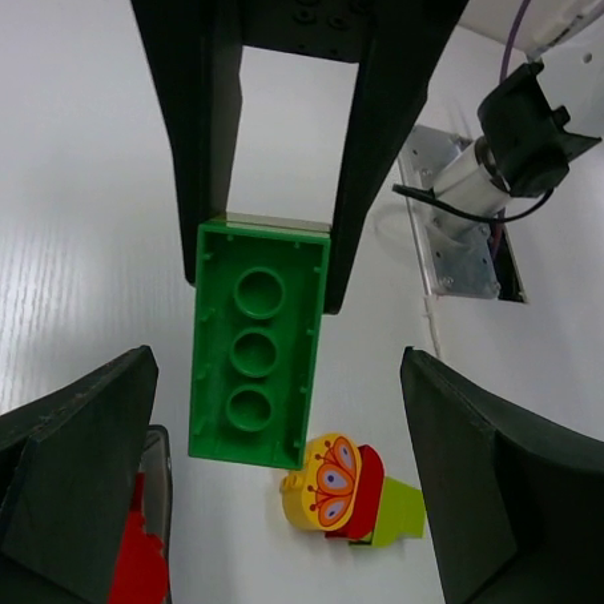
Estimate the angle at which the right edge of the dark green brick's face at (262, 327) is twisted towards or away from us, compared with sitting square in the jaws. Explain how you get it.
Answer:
Normal (right, down, forward): x=-0.05, y=0.27, z=-0.96
Line between the fingertips: x=1.00, y=-0.01, z=0.01
Result: Towards by 3 deg.
